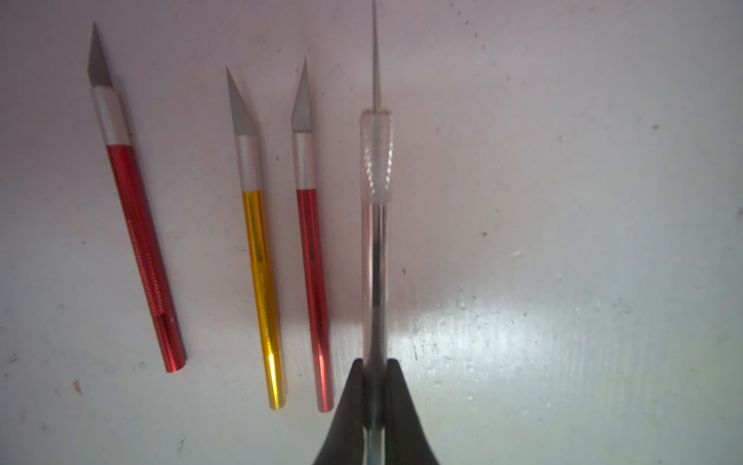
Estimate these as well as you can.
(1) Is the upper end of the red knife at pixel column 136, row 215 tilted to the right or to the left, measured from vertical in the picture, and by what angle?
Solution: to the left by 15°
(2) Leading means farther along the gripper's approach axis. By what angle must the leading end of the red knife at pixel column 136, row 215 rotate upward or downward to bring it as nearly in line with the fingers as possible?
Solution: turn it downward by 73°
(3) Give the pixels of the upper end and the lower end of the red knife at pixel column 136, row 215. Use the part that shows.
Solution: column 85, row 22 and column 179, row 370
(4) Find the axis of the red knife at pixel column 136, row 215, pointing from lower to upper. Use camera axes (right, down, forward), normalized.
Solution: x=-0.13, y=-0.97, z=-0.18
